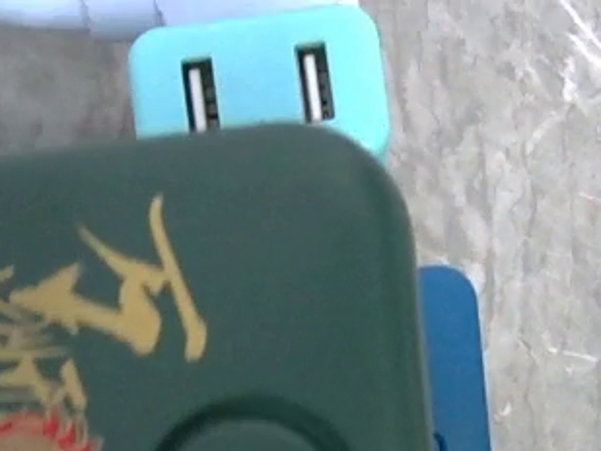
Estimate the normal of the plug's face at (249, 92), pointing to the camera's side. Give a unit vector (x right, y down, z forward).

(-0.06, -0.26, -0.96)

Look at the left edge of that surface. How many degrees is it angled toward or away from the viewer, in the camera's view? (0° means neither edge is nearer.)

Away by 7°

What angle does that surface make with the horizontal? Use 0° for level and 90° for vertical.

20°

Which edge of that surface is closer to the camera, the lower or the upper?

Lower

